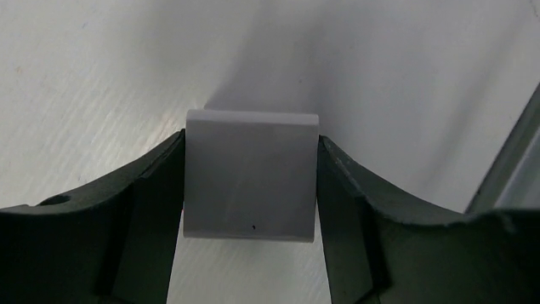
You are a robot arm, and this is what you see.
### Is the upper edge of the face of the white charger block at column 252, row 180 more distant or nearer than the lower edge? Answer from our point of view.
Nearer.

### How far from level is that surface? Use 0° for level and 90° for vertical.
1°.

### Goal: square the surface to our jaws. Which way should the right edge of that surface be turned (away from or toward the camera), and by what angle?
Turn it 2° toward the camera.

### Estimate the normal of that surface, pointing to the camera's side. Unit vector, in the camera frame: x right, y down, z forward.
[0.04, 0.17, -0.98]

